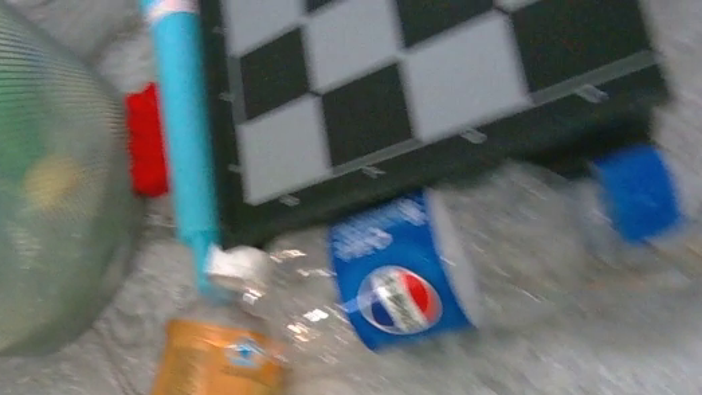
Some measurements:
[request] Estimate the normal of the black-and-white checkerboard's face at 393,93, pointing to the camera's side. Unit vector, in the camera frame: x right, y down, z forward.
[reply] (-0.37, -0.34, -0.87)
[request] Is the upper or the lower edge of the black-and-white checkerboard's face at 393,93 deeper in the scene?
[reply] The upper edge
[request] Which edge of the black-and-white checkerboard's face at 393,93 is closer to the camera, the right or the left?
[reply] The right edge
